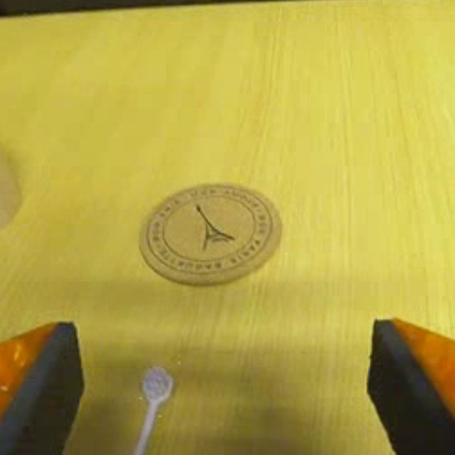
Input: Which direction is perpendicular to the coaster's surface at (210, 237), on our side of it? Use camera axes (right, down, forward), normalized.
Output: (-0.10, -0.63, -0.77)
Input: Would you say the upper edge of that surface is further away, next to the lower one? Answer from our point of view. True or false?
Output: True
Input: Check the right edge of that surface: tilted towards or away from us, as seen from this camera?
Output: Towards us
